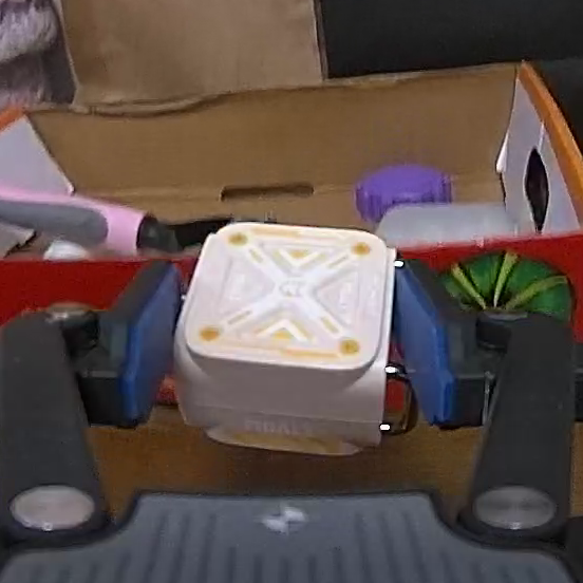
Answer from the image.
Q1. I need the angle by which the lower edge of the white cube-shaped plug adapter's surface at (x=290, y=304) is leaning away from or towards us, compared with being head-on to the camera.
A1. towards by 35 degrees

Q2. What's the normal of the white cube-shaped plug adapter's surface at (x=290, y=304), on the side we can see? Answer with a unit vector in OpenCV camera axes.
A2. [0.02, -0.58, -0.81]

